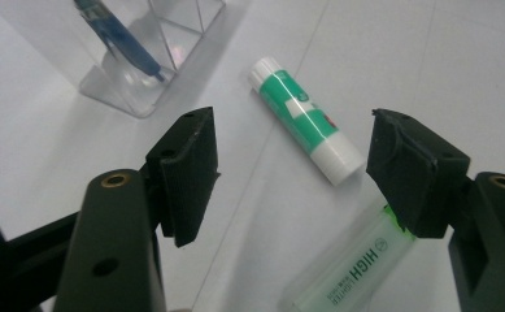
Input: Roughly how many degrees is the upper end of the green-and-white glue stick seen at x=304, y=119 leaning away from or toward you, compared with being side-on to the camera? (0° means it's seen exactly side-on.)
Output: away by 18°
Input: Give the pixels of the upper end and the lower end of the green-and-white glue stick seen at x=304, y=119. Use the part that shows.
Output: x=256, y=63 and x=351, y=175
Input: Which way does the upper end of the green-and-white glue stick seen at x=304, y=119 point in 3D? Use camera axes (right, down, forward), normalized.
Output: [-0.57, -0.76, 0.31]
